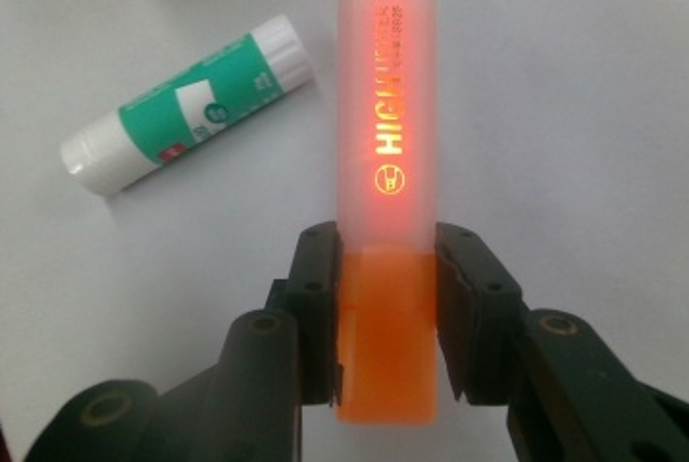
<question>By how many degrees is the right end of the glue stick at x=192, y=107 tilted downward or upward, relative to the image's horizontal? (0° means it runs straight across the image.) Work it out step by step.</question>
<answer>Ends: right x=301, y=44; left x=73, y=176
Result: Upward by 30°</answer>
